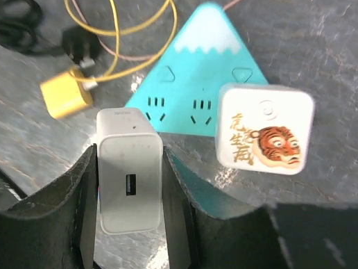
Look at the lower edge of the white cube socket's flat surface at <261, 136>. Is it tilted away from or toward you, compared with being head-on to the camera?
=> Away.
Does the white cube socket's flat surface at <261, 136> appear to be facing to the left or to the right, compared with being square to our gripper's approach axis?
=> Left.
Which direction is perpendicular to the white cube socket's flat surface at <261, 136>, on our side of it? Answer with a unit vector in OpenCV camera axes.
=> [-0.11, 0.23, -0.97]
